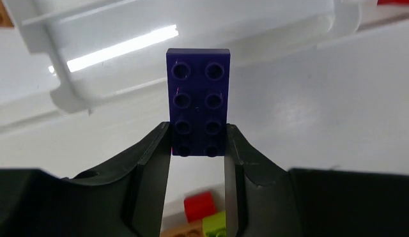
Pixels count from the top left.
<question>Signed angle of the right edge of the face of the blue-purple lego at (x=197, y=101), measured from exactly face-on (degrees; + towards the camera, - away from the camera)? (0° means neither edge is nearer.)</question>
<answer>2</answer>
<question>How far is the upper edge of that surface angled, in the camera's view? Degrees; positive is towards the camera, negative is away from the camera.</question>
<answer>21</answer>
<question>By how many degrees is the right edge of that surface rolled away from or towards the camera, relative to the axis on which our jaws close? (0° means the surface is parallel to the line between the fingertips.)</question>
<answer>0 degrees</answer>
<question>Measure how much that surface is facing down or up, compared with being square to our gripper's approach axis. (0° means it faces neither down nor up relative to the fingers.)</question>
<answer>Up by 29 degrees</answer>
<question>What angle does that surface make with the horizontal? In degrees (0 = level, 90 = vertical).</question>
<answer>5 degrees</answer>
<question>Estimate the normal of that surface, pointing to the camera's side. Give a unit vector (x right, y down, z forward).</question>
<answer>(0.00, 0.42, -0.91)</answer>
